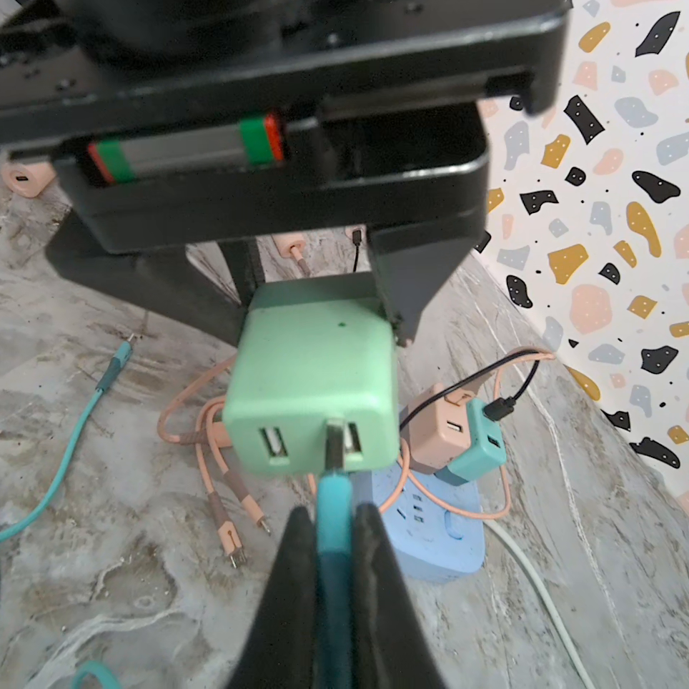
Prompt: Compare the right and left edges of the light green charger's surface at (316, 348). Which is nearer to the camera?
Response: Right

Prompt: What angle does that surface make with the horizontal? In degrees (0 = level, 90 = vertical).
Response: 43°

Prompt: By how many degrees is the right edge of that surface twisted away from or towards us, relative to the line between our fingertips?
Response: 10° towards

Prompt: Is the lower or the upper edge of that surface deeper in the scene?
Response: Upper

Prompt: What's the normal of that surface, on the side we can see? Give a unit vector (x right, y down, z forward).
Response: x=-0.15, y=-0.70, z=-0.70

